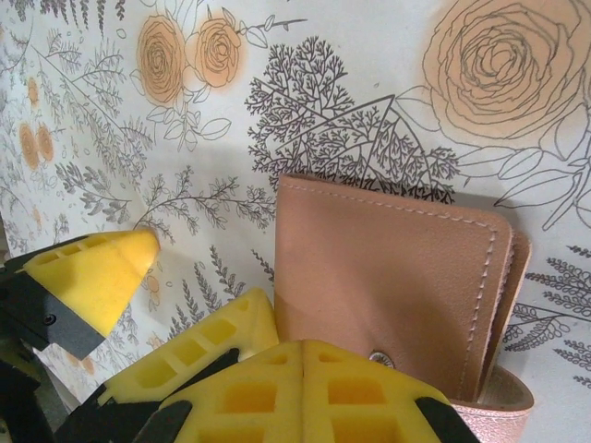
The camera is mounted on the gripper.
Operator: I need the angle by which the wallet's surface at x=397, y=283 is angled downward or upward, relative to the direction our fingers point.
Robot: 12° upward
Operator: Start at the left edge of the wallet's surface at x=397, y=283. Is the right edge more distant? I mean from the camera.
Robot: nope
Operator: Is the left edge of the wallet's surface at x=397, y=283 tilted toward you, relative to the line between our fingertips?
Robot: nope
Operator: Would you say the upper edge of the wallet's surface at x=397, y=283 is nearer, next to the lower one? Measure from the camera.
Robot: yep
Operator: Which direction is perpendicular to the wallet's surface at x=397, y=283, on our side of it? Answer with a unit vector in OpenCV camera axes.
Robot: x=-0.63, y=0.19, z=-0.76
